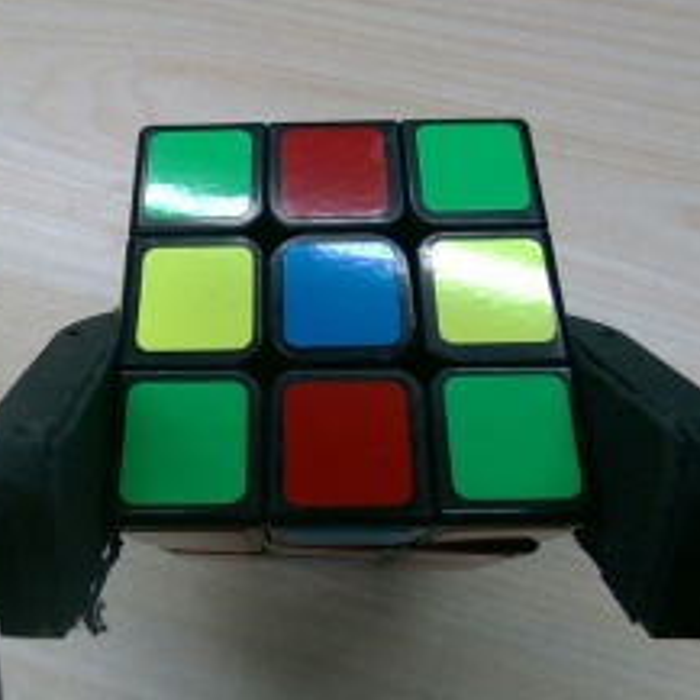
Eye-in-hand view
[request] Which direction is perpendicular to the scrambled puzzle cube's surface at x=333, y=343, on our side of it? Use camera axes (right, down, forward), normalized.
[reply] [0.07, -0.34, -0.94]
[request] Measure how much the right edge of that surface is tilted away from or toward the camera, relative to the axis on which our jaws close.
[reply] 2° toward the camera
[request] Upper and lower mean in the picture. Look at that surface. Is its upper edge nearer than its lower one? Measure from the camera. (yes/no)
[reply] no
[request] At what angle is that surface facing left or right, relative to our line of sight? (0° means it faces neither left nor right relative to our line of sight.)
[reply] 3° right
